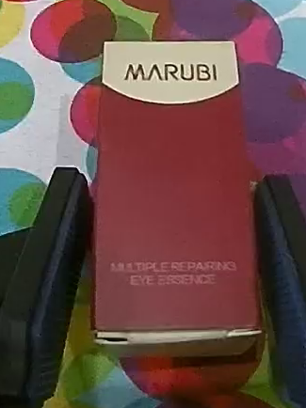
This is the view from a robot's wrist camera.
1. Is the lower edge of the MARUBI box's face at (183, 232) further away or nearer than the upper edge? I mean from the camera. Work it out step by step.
Normal (right, down, forward): [-0.02, -0.25, -0.97]
Result: Nearer
